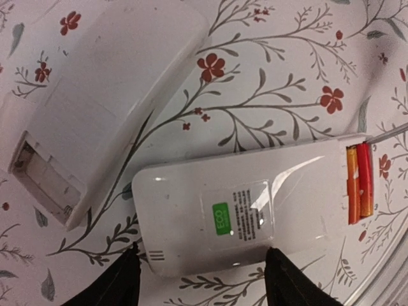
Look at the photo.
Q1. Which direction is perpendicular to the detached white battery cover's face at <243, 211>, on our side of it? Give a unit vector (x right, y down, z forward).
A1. x=0.06, y=0.02, z=-1.00

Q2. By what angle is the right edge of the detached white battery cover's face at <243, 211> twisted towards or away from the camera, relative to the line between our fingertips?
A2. Away from the camera by 3 deg

